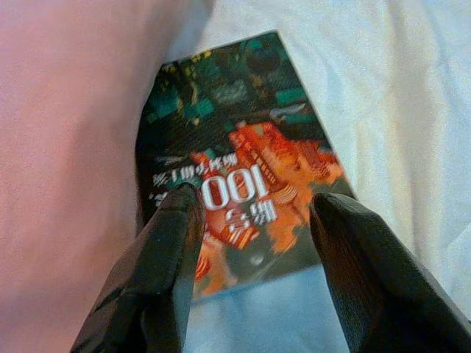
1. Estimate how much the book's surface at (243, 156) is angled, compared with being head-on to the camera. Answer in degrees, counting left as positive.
5
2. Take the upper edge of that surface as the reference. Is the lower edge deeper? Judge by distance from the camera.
No.
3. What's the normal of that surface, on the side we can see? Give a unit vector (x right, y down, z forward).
(-0.10, -0.41, -0.91)
